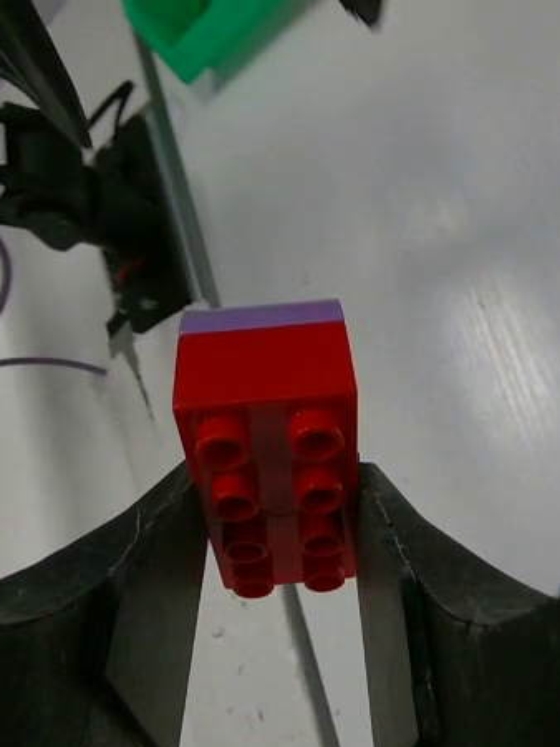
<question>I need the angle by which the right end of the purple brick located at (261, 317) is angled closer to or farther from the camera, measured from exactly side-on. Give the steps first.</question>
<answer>Ends: right (343, 310); left (178, 324)
Axis, left to right (right, down, forward): (1.00, -0.08, -0.01)
Result: Closer to the camera by 2°.</answer>
